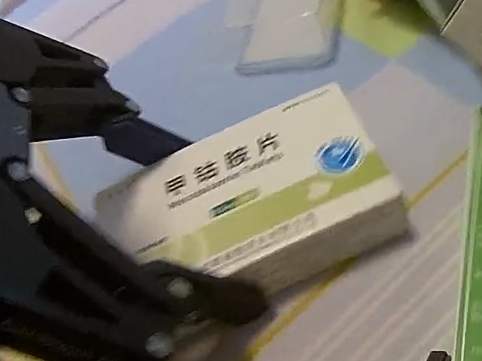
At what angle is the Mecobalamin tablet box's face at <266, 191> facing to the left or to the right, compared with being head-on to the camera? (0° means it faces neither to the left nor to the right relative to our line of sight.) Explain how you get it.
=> Normal (right, down, forward): [-0.34, -0.57, -0.75]
Result: 22° to the left
